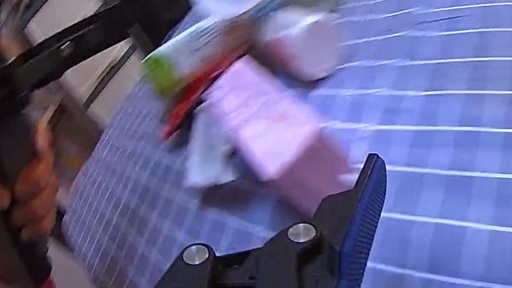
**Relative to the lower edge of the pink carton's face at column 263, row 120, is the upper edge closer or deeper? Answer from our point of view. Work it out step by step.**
Normal (right, down, forward): [-0.59, -0.56, -0.58]
Result: deeper

